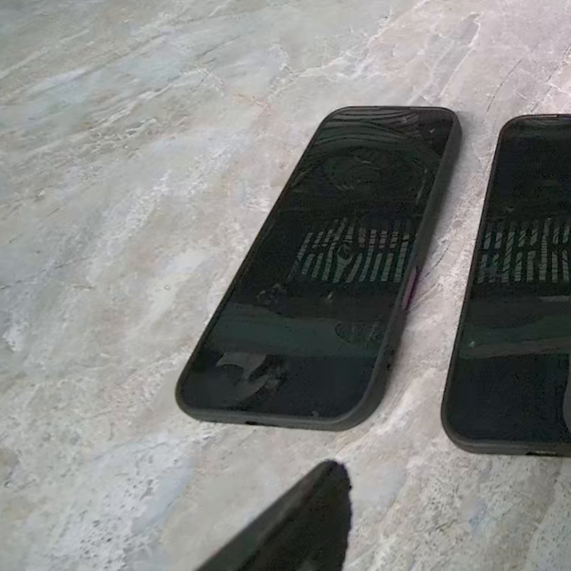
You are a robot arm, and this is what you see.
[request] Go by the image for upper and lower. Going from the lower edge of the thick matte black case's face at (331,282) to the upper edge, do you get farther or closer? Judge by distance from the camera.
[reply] farther
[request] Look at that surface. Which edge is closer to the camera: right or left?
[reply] the right edge
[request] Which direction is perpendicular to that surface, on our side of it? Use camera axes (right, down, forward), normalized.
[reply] (-0.44, -0.53, -0.72)
